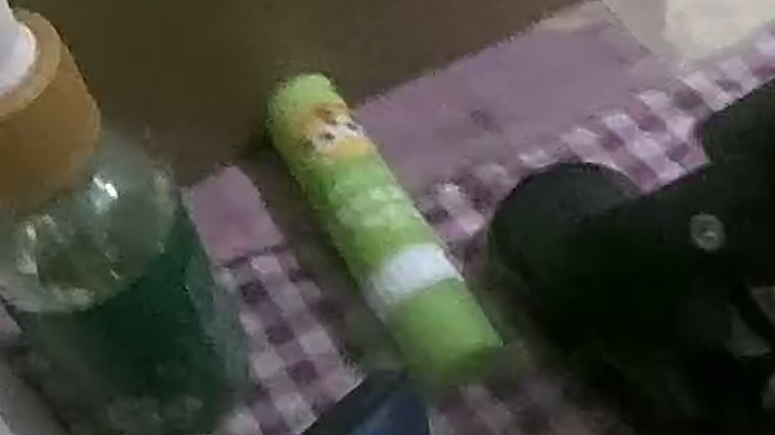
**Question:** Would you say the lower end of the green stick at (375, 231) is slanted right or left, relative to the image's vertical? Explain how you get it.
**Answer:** Ends: lower (473, 378); upper (282, 82)
Result: right

